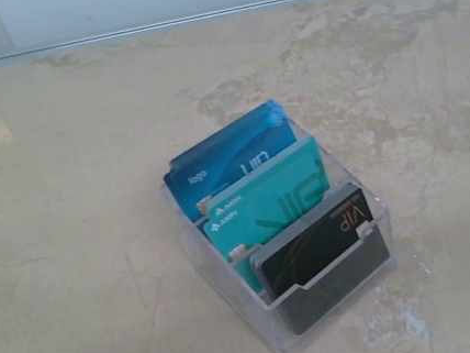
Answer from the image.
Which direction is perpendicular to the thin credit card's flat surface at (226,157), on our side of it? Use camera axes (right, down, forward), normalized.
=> (0.41, -0.08, -0.91)
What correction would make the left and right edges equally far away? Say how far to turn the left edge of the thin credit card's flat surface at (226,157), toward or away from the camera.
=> turn it 23° away from the camera
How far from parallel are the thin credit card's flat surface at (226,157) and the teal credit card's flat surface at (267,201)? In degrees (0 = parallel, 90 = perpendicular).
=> 0°
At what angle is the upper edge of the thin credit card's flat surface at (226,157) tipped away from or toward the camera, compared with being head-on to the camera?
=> 7° away
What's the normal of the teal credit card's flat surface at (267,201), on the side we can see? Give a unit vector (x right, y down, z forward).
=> (0.41, -0.07, -0.91)
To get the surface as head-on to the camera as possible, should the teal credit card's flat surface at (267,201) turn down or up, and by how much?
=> turn it 1° down
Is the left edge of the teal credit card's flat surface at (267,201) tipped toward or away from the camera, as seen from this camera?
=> toward
